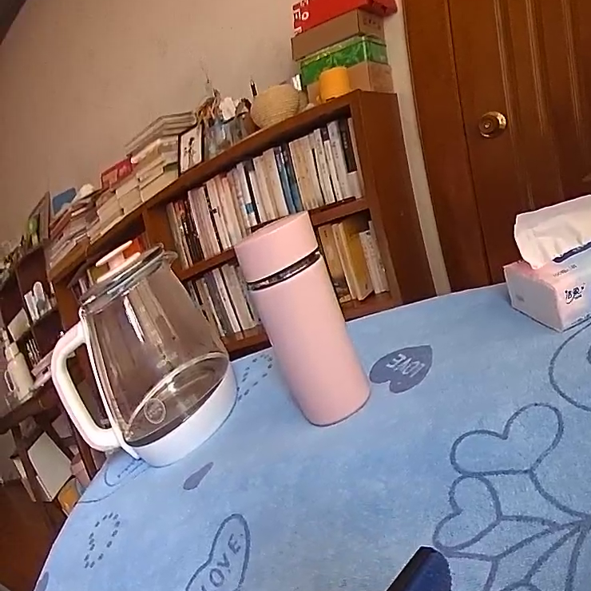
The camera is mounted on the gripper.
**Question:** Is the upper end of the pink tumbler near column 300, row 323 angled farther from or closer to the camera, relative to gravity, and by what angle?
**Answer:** Closer by 1°

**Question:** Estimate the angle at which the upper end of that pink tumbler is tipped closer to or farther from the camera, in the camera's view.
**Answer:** Closer by 18°

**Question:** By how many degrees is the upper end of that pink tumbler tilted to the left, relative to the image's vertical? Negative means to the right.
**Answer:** 20

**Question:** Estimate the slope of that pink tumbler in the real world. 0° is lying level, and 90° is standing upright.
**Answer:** 89°

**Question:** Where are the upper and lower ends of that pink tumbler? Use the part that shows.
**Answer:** column 269, row 224 and column 340, row 420

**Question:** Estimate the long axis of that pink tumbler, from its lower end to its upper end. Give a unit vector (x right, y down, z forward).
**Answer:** [-0.36, -0.90, -0.24]

